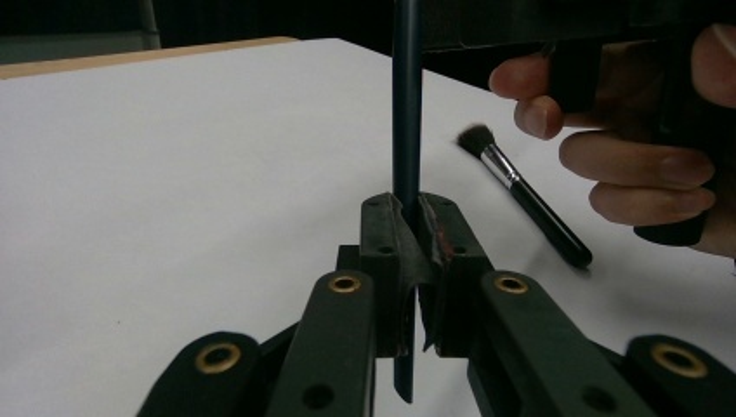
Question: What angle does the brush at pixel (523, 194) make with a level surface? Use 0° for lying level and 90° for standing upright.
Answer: 2 degrees

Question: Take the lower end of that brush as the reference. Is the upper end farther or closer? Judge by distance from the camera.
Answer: farther

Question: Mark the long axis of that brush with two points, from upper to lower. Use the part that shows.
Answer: (466, 128) and (585, 266)

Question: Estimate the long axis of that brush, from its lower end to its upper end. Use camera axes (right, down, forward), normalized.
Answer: (-0.22, -0.63, 0.75)

